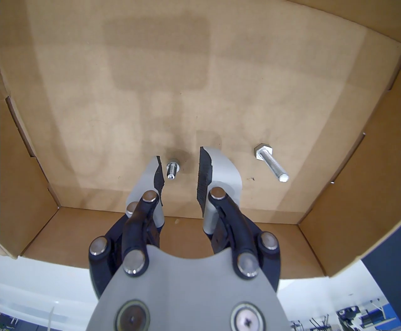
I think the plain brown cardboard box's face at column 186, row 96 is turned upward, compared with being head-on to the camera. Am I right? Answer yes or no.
No.

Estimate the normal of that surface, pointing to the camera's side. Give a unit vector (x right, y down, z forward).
x=0.02, y=0.56, z=-0.83

